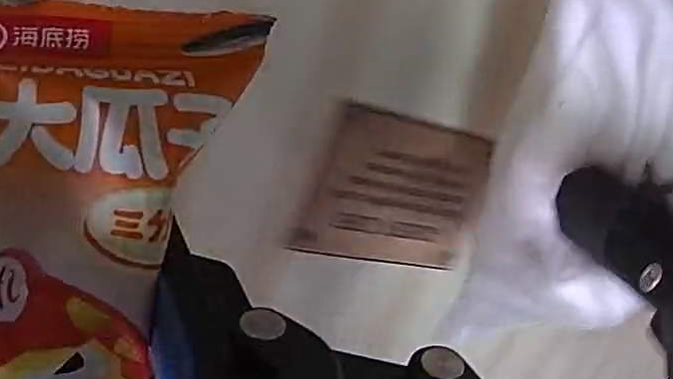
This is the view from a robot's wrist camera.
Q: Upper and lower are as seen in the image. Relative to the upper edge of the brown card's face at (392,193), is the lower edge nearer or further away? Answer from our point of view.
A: further away
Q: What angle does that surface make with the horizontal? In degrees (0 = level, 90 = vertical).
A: 0 degrees
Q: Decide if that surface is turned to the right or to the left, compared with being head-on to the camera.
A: to the right
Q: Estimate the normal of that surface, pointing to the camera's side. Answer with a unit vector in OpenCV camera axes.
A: (0.44, 0.43, -0.79)
